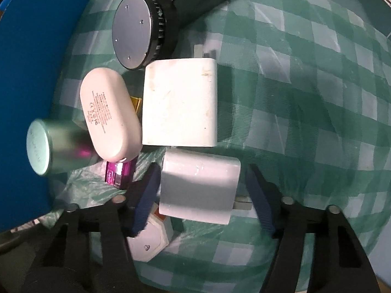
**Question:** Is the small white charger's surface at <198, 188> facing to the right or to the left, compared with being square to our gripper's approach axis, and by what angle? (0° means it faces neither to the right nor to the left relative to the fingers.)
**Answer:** to the left by 3 deg

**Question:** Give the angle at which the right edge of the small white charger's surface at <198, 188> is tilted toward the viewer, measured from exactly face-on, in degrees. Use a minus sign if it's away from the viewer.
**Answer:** 4

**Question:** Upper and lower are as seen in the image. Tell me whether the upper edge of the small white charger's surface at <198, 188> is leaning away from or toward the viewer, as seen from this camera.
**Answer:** toward the viewer

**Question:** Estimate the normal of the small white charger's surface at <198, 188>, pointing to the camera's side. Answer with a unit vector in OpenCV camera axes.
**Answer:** (-0.09, 0.11, -0.99)

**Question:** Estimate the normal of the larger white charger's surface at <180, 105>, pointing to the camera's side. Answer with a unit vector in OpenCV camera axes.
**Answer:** (-0.10, 0.12, -0.99)

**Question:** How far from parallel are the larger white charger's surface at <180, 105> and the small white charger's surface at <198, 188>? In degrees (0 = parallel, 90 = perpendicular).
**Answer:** 1 deg

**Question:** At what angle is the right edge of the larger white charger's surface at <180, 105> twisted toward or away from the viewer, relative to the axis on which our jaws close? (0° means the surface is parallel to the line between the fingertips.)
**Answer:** toward the viewer by 4 deg

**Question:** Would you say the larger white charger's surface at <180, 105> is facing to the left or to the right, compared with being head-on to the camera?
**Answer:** to the left

